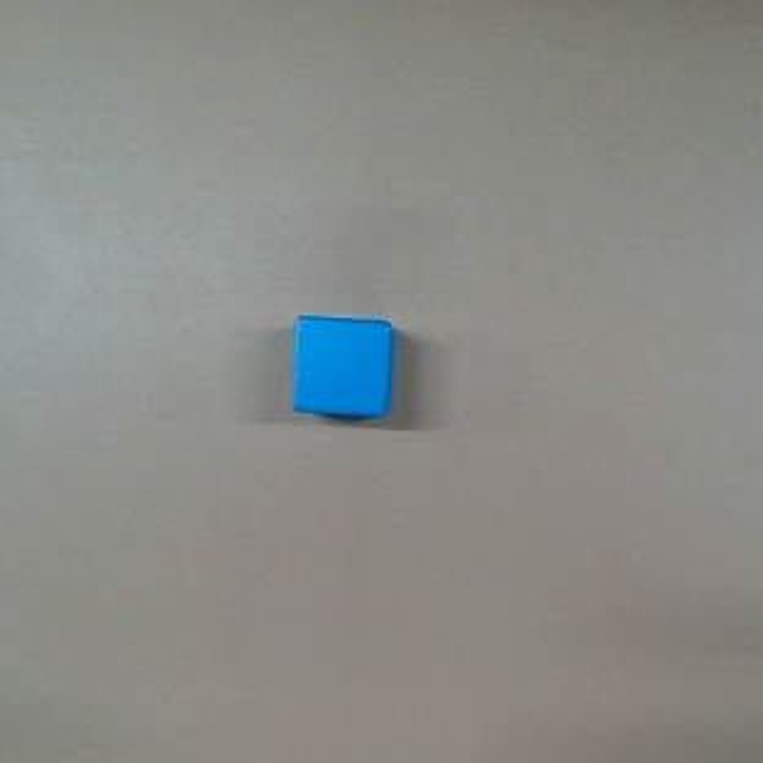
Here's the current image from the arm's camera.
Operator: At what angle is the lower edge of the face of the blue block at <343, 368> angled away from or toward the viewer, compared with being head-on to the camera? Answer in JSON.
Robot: {"direction": "none", "degrees": 0}
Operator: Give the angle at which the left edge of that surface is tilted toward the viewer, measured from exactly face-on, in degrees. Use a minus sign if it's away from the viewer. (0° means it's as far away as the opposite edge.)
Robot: -5
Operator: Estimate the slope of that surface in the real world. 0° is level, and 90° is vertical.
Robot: 1°.
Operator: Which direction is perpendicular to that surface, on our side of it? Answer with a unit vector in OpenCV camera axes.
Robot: [-0.05, 0.02, -1.00]
